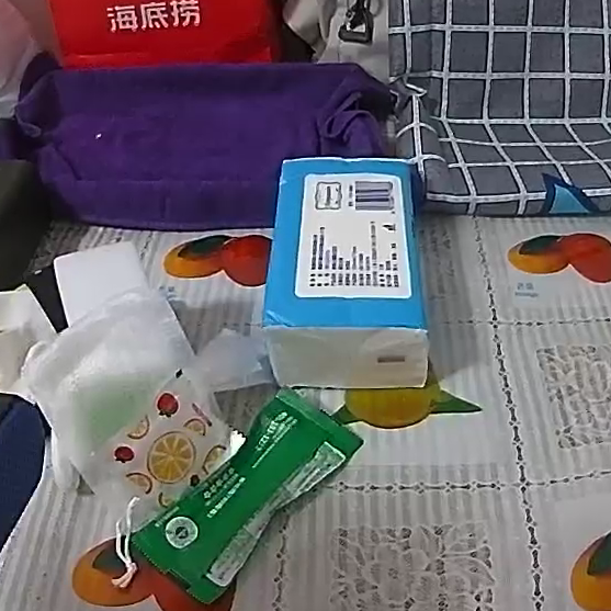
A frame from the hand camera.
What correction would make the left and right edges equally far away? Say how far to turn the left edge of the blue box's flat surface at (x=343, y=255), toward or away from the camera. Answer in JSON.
{"turn": "toward", "degrees": 1}
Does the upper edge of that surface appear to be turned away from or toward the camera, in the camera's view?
Away.
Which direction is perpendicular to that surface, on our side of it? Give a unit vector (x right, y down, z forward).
x=-0.05, y=-0.68, z=-0.73
